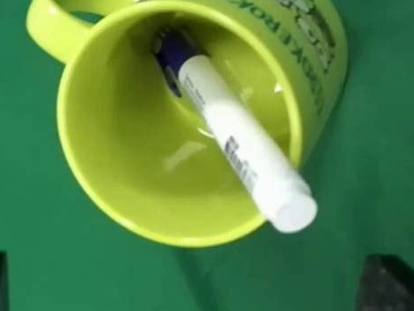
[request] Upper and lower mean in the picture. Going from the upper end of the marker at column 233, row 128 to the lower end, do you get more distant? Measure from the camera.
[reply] No.
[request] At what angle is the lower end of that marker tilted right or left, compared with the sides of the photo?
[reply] Right by 37°.
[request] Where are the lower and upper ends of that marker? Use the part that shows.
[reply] column 307, row 226 and column 162, row 31
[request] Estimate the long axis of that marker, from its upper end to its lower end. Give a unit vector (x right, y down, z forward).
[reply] x=0.32, y=0.52, z=-0.79
